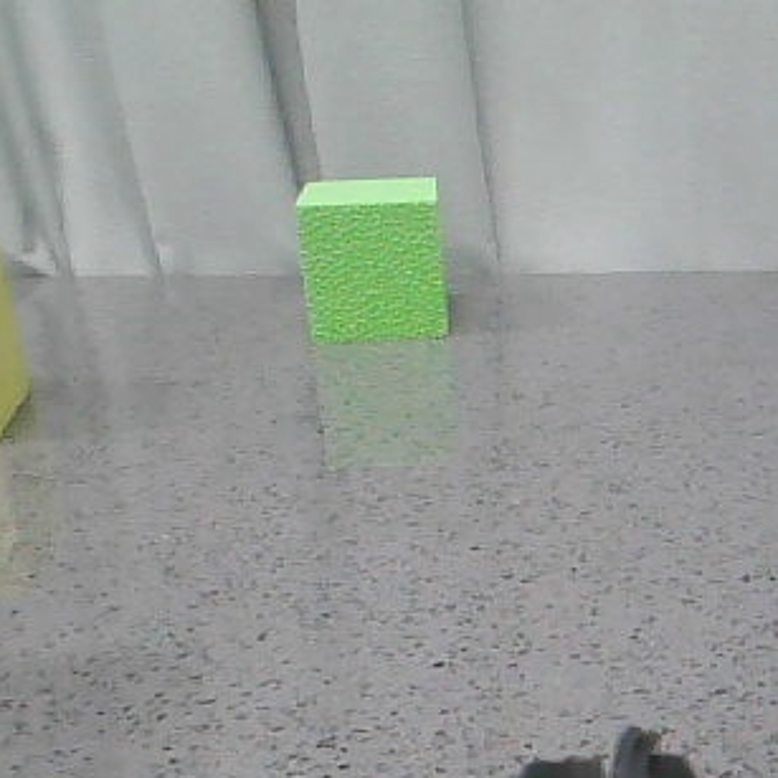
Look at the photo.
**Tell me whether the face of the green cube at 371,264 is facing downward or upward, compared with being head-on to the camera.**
Downward.

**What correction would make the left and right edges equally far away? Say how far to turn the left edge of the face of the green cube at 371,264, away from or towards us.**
Turn it towards us by 1 degree.

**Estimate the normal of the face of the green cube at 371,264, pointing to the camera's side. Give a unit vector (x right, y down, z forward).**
(0.00, 0.36, -0.93)

